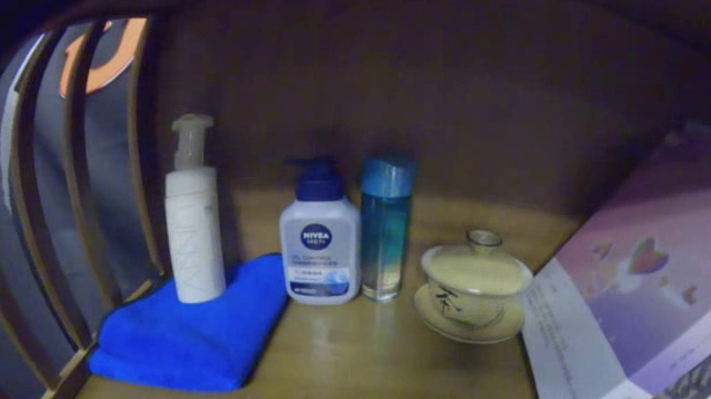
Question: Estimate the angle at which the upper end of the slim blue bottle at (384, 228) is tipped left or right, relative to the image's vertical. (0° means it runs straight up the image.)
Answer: 4° right

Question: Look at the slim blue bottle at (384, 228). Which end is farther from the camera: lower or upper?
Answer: lower

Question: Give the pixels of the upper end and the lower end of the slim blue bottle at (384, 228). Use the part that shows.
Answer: (390, 156) and (379, 301)

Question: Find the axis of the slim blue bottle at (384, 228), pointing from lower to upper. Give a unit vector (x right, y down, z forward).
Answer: (0.01, -0.95, -0.33)

